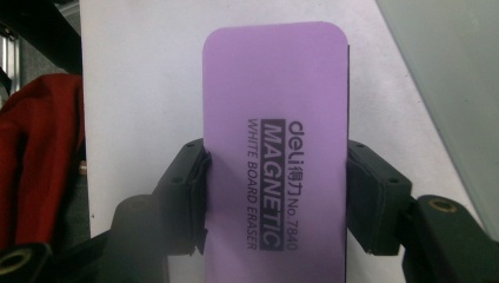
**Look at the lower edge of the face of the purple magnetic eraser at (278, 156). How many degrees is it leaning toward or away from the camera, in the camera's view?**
4 degrees away from the camera

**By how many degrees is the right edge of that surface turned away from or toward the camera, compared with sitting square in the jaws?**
9 degrees toward the camera

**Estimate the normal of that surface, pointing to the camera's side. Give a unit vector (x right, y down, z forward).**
(-0.16, 0.02, -0.99)

